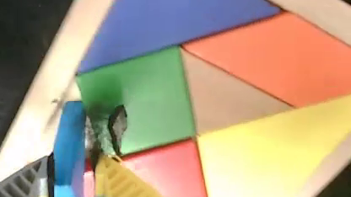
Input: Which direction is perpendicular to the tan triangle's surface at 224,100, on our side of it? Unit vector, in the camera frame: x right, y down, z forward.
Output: (0.25, 0.45, -0.86)
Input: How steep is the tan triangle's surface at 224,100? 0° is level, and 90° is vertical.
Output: 2 degrees
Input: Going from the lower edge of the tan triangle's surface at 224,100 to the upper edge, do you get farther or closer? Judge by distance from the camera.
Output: closer
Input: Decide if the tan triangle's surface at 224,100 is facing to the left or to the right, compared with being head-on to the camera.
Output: right
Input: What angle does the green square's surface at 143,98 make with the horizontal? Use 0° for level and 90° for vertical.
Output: 1 degree
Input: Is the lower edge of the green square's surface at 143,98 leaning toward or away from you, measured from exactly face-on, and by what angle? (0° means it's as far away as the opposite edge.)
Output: 27 degrees away
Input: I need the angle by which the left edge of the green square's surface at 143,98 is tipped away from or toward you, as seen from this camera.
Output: 11 degrees toward
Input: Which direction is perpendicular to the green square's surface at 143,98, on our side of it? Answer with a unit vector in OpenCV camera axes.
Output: (0.24, 0.45, -0.86)
